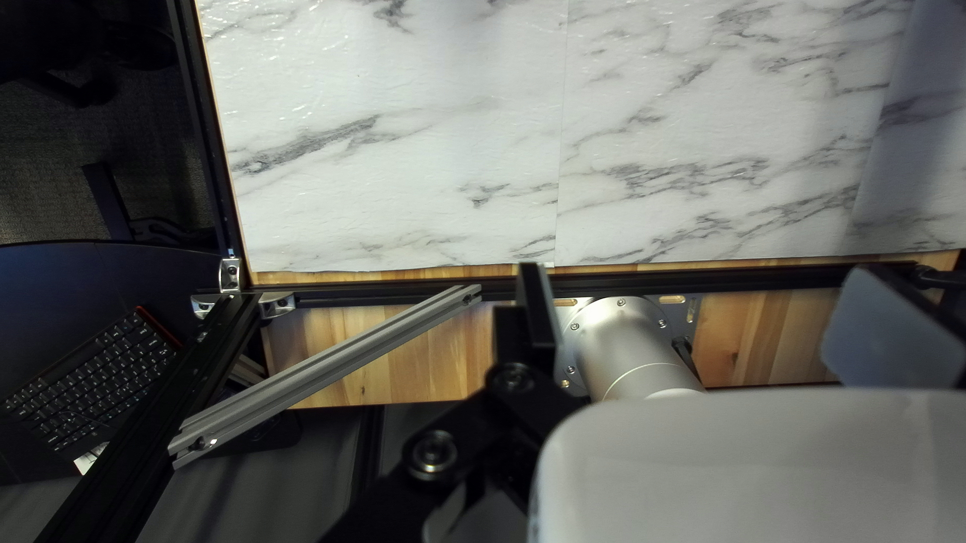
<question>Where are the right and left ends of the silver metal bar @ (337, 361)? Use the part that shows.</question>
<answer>(480, 286) and (166, 452)</answer>
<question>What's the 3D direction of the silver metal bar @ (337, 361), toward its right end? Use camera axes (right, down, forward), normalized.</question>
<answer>[0.67, -0.34, 0.66]</answer>
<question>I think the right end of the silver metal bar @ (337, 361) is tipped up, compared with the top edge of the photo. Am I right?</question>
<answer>Yes.</answer>
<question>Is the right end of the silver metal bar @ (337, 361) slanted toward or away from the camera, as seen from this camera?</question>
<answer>Away.</answer>
